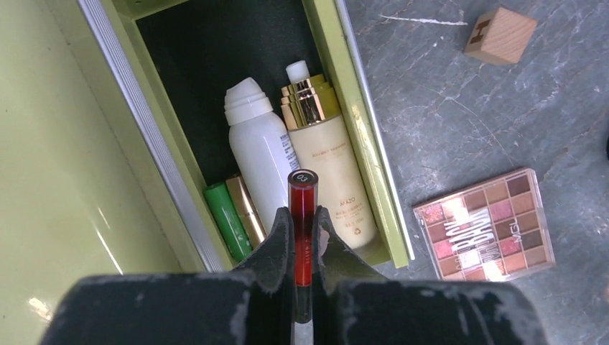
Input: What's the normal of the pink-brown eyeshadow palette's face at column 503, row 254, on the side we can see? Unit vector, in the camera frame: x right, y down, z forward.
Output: (-0.06, 0.29, -0.96)
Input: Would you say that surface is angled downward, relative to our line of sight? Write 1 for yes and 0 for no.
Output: 1
